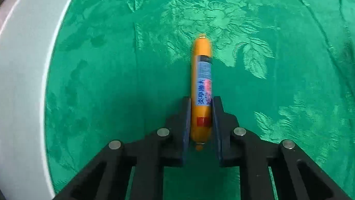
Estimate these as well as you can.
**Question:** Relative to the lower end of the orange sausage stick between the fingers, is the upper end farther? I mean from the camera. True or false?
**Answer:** True.

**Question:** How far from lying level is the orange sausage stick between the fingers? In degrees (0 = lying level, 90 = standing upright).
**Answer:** 5°.

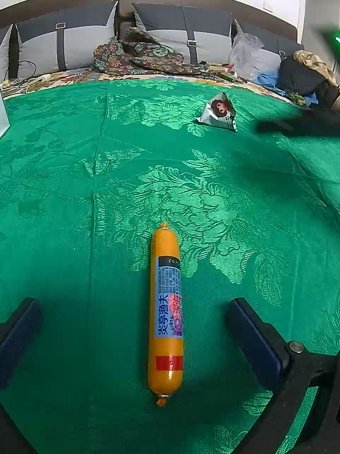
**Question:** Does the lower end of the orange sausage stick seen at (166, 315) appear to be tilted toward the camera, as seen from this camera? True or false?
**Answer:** True.

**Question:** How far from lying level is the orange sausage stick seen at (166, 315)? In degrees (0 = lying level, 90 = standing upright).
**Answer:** 0°.

